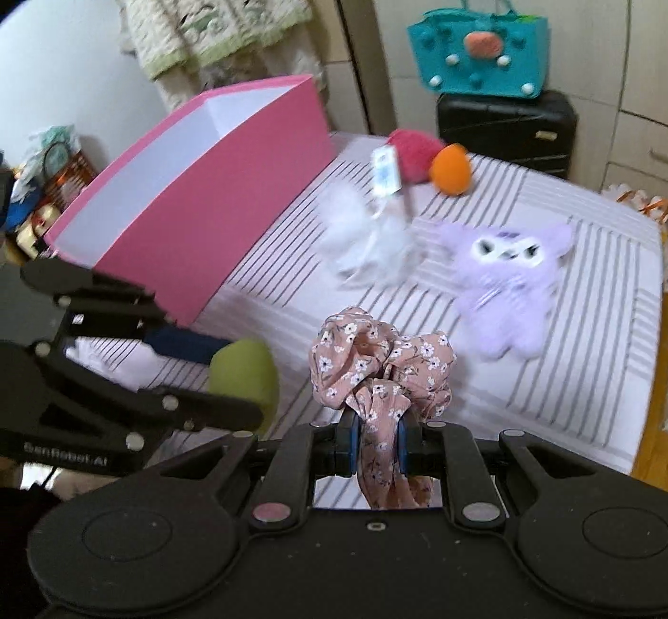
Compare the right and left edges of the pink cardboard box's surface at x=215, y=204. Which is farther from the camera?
the right edge
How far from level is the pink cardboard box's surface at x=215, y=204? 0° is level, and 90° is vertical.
90°
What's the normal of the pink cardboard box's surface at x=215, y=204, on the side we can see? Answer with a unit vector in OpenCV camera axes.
[0.83, 0.29, -0.48]
